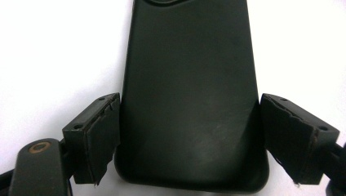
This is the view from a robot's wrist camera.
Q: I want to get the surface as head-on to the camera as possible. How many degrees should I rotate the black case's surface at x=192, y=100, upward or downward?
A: turn it downward by 16°
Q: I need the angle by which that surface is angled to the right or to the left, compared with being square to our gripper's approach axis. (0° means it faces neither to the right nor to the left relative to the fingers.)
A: to the right by 2°
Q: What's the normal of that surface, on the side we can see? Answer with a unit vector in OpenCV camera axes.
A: (0.03, -0.29, -0.96)
